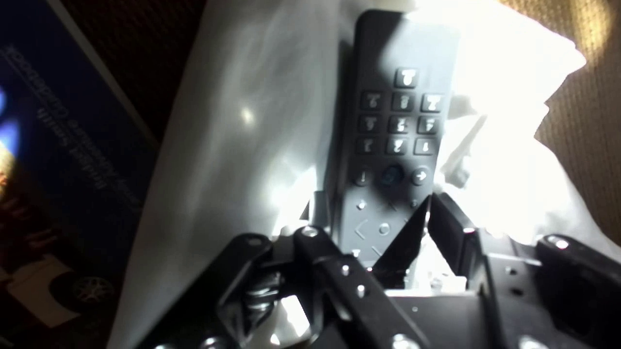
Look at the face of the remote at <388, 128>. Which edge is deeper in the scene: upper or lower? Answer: the lower edge
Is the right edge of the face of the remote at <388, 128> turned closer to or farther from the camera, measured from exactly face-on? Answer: farther from the camera
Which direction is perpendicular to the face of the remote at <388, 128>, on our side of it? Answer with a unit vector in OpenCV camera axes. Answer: [0.15, 0.31, -0.94]
